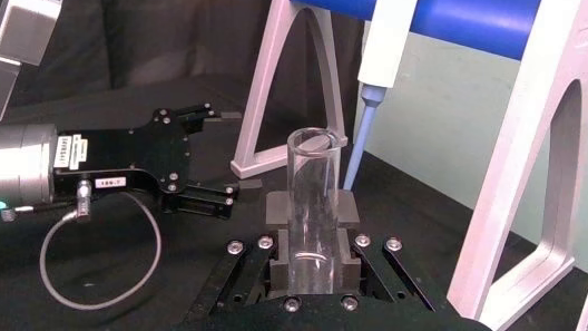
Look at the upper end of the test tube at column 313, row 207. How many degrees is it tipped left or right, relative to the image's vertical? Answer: 1 degree right
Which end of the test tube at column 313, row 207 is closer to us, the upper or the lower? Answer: the upper end
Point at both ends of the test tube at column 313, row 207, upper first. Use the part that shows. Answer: column 315, row 128 and column 311, row 294
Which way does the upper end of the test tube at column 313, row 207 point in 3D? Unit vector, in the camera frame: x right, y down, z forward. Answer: [0.01, -0.91, -0.41]
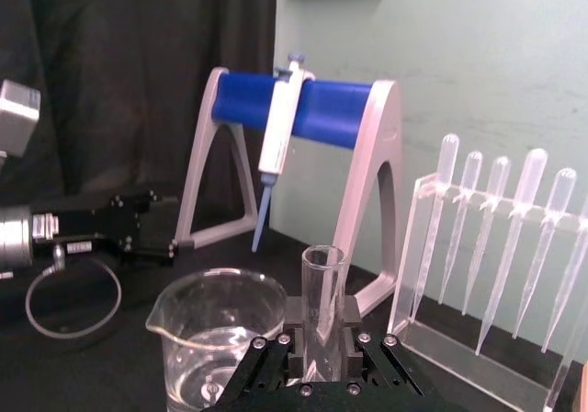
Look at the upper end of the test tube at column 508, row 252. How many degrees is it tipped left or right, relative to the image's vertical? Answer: 16 degrees right
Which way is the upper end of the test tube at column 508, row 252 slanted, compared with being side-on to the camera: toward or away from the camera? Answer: toward the camera
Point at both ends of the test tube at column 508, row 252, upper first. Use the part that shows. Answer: column 539, row 148 and column 478, row 355
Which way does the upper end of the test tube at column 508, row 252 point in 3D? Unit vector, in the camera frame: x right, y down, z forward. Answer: [0.05, -0.92, -0.38]
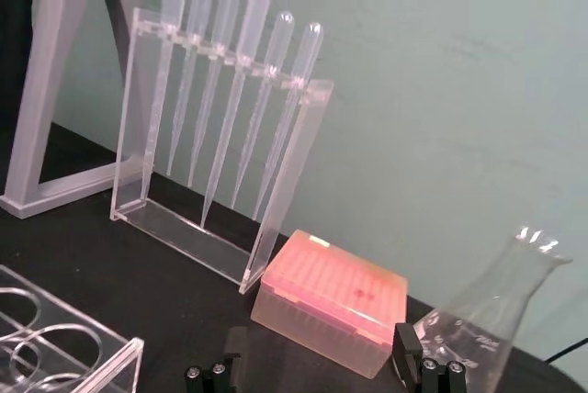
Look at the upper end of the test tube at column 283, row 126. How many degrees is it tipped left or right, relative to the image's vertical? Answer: 18 degrees right
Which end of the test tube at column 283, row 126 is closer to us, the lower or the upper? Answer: the upper end
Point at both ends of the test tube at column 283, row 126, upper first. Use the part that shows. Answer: column 318, row 23 and column 253, row 218
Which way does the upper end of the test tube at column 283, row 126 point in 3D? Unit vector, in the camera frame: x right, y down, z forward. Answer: [0.32, -0.83, -0.46]
